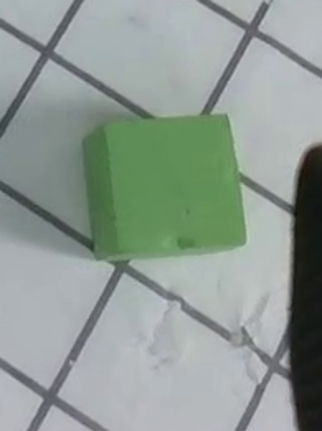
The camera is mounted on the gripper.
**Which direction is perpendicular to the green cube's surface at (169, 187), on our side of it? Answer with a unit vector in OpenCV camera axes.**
[0.21, -0.11, -0.97]

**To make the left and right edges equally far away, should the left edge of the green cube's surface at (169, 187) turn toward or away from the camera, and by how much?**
turn it away from the camera by 13 deg

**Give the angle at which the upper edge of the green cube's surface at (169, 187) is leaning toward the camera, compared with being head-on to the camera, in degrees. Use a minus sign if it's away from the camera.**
-7

